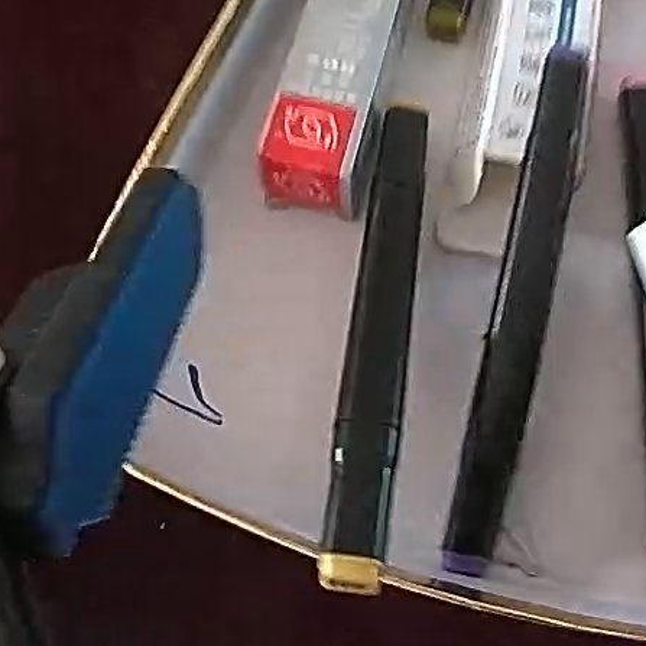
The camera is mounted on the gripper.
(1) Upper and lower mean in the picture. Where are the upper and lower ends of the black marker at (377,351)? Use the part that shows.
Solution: (408,107) and (346,591)
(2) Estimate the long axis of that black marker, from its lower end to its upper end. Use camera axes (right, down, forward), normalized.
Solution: [0.15, -0.86, 0.49]
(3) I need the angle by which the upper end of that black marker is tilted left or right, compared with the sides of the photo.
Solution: right by 7 deg
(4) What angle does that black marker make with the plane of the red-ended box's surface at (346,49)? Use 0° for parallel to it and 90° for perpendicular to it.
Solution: 14 deg
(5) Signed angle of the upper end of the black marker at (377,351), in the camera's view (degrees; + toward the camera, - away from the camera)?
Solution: -30
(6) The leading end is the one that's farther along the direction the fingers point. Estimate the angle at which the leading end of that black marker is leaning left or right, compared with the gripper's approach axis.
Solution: right by 5 deg
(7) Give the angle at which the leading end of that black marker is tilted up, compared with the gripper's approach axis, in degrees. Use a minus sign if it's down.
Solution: 21
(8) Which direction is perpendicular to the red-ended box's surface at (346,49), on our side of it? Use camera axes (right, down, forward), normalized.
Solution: [-0.07, -0.27, -0.96]
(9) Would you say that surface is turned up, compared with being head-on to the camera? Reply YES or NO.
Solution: YES
